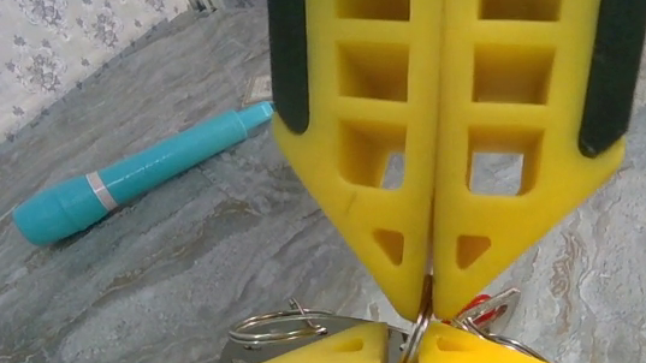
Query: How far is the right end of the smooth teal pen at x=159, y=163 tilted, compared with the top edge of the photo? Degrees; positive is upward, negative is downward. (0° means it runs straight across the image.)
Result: 27
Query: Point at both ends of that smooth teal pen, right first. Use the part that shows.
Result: x=272, y=105 and x=21, y=232
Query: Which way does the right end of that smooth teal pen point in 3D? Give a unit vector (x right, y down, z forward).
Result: [0.81, -0.50, 0.30]
